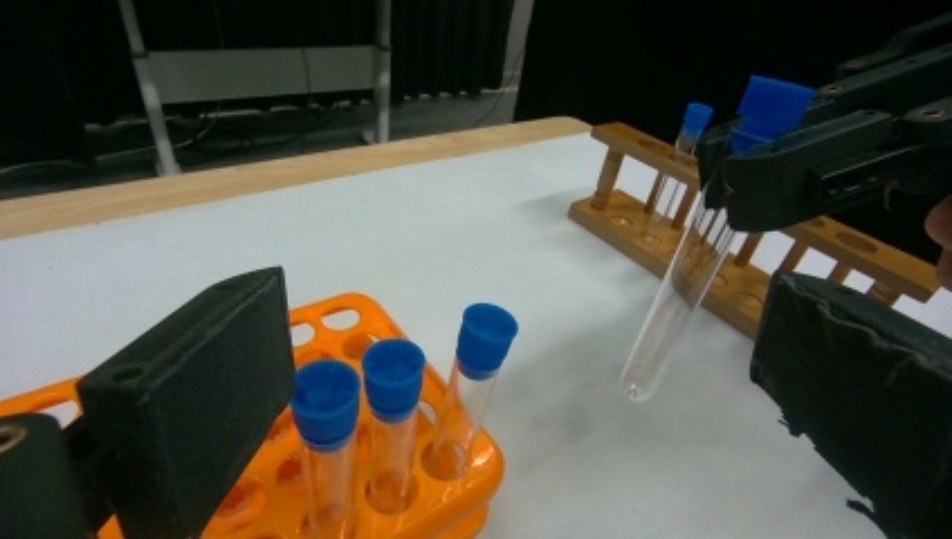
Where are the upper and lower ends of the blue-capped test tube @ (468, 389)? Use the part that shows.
(494, 305) and (441, 479)
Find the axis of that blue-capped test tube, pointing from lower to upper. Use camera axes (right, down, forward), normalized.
[0.21, -0.79, -0.57]
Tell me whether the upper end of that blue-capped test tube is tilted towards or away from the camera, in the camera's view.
towards the camera
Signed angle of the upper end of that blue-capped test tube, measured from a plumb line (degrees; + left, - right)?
-4
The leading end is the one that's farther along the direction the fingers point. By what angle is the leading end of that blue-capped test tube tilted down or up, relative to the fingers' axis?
down by 72 deg
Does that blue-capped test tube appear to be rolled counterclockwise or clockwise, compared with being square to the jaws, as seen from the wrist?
clockwise
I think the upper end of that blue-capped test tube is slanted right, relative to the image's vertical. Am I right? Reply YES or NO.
YES
